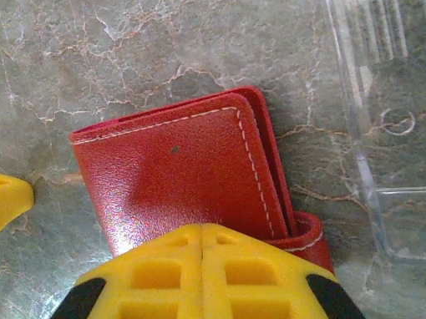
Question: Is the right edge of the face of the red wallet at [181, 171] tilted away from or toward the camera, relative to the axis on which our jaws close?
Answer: Toward.

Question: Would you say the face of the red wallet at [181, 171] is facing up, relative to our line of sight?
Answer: No.

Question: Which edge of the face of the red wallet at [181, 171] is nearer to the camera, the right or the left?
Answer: Right.

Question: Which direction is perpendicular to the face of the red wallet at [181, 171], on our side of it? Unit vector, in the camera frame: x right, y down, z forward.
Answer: [-0.41, 0.33, -0.85]

